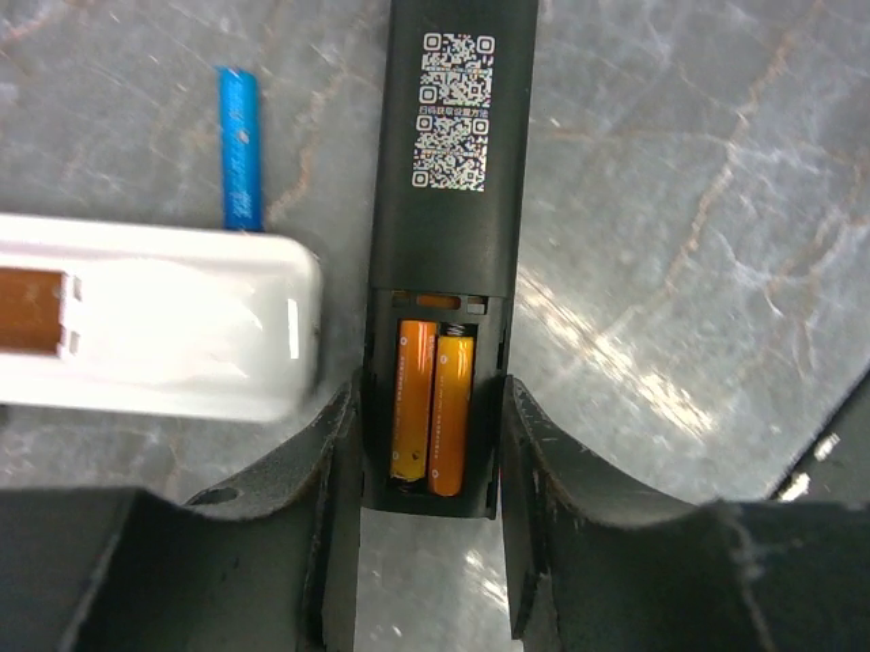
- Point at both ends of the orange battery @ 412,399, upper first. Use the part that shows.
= 418,321 and 406,480
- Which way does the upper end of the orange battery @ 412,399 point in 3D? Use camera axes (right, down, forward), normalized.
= (0.08, -1.00, -0.02)
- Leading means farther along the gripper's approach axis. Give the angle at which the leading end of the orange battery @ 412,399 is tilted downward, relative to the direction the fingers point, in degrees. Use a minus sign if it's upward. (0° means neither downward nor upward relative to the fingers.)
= -41
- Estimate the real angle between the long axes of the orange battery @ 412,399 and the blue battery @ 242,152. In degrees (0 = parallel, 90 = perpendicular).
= 6 degrees.
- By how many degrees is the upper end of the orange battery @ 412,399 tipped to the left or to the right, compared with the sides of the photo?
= 4 degrees to the right.
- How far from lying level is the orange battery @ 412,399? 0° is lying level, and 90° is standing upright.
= 1 degree.
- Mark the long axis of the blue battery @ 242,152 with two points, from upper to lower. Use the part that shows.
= 240,68 and 243,230
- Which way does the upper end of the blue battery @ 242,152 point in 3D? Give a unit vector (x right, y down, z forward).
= (-0.02, -1.00, -0.01)
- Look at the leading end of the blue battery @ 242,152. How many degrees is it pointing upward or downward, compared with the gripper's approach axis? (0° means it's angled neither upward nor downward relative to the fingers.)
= 41 degrees upward.
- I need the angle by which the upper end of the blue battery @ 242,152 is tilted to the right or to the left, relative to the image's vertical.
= 1 degree to the left.
